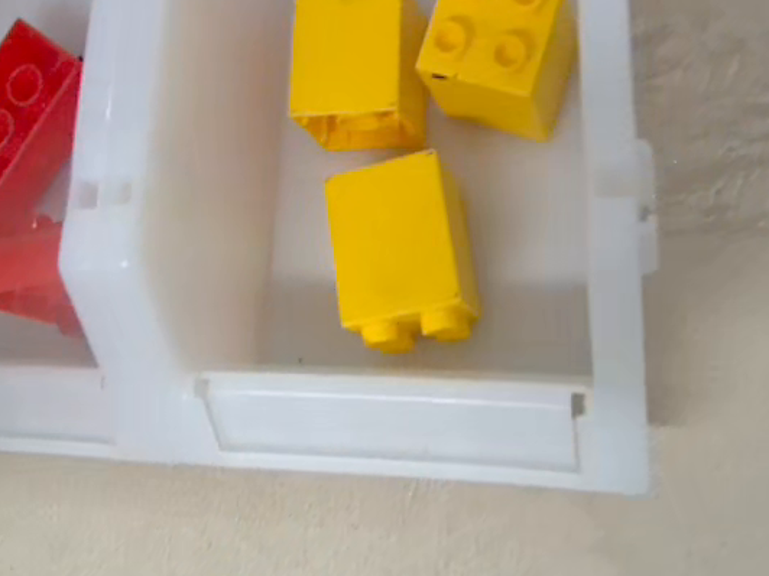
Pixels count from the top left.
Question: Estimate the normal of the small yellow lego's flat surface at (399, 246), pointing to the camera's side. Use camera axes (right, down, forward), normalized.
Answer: (-0.29, -0.15, -0.95)

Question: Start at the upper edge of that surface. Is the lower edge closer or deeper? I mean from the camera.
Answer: Closer.

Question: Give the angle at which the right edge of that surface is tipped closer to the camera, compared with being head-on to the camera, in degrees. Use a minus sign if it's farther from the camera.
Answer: 16

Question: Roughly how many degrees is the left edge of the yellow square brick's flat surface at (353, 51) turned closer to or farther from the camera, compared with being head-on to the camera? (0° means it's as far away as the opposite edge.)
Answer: 20° farther.

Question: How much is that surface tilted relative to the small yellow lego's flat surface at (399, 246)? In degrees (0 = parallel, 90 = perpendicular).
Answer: 2°.

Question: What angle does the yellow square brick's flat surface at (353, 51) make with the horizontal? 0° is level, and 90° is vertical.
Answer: 1°.

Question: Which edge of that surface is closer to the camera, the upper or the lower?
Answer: Lower.

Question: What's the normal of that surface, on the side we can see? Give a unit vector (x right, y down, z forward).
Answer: (-0.29, -0.18, -0.94)

